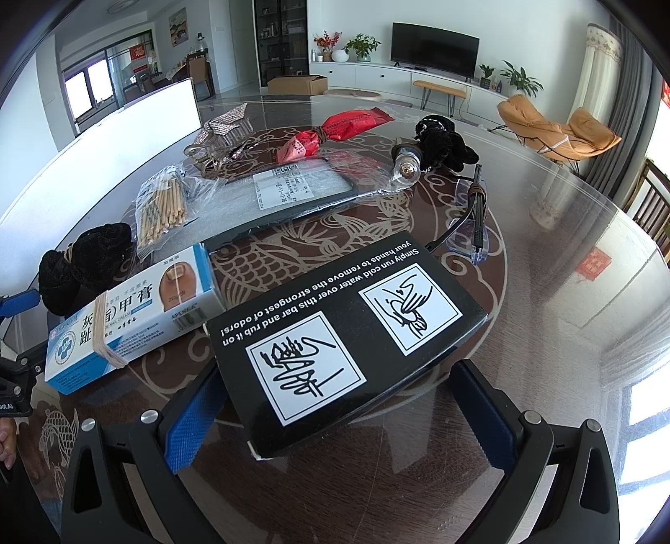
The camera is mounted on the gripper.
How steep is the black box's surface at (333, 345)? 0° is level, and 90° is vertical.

1°.

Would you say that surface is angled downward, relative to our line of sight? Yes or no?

No.

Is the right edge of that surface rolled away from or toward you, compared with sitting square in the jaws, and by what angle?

0°.

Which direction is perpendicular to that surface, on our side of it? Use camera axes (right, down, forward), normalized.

x=0.00, y=-0.62, z=-0.79

